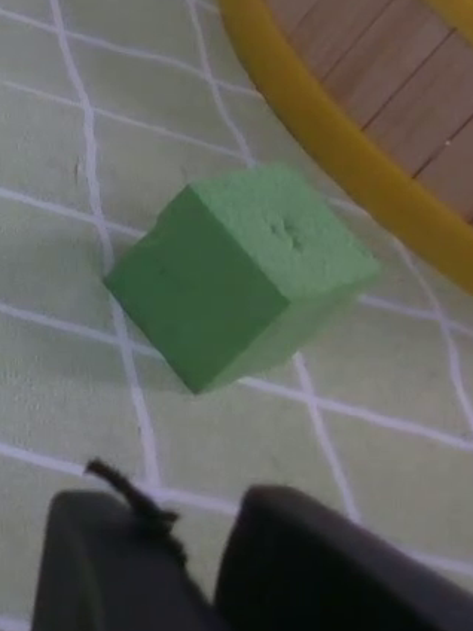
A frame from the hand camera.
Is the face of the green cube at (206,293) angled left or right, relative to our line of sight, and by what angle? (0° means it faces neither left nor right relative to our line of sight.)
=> left by 37°
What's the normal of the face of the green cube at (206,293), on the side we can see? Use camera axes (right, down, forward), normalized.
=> [-0.57, 0.21, -0.79]
